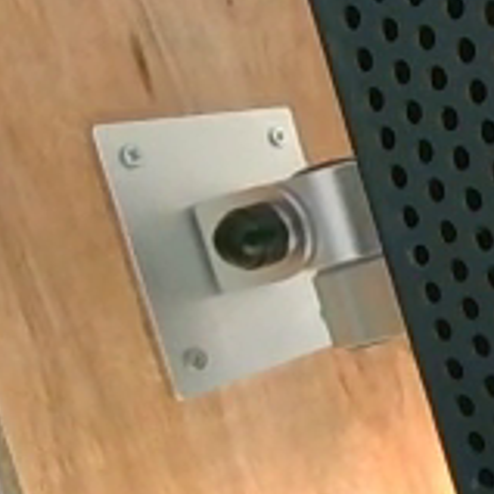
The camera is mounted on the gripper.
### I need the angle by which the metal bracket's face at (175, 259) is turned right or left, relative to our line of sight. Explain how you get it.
Normal (right, down, forward): [0.70, -0.20, -0.69]
Result: 42 degrees right

